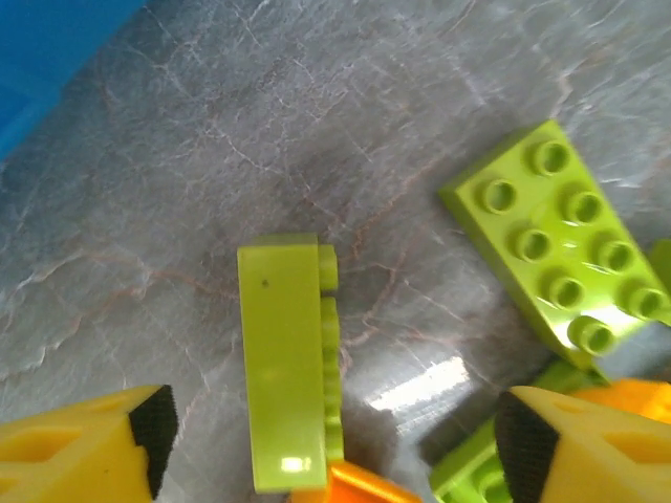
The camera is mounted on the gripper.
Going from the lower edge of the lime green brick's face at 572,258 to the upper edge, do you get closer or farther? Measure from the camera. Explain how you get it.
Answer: Normal (right, down, forward): (0.02, 0.15, -0.99)
Result: Closer.
